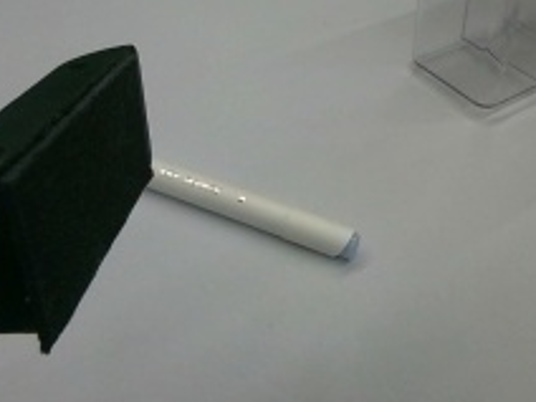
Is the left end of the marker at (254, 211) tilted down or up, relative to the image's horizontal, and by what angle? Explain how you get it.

Ends: left (148, 174); right (357, 247)
Result: Up by 19°

